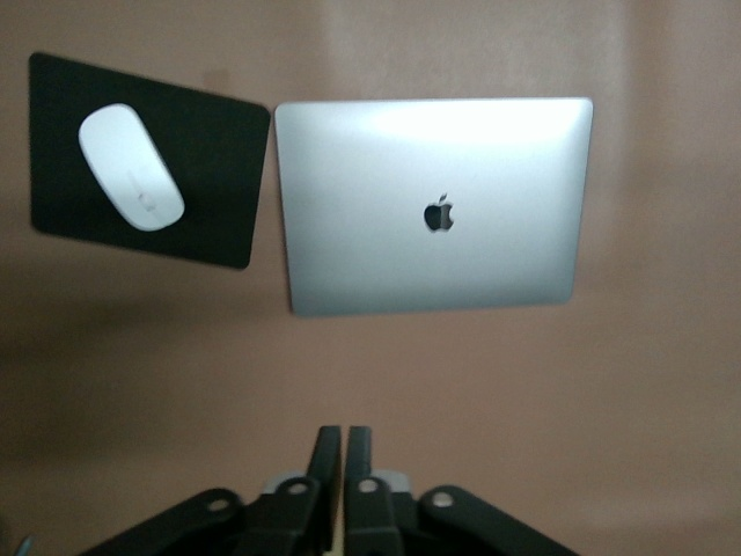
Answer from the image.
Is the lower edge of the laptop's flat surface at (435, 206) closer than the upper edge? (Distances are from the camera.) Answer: No
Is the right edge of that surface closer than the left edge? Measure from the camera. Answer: No
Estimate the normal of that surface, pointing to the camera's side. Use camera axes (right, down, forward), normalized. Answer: (0.08, 0.31, -0.95)
